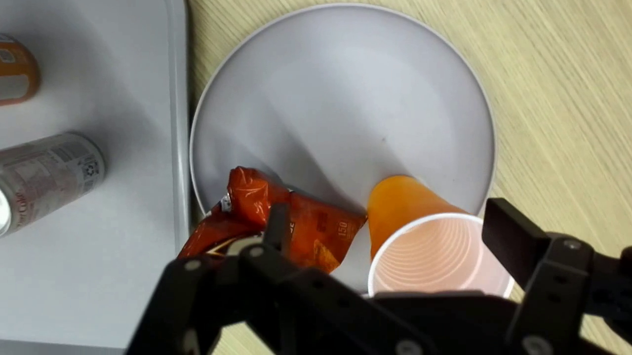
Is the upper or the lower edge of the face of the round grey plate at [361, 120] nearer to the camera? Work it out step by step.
Normal (right, down, forward): [-0.03, 0.33, -0.95]
Result: Upper
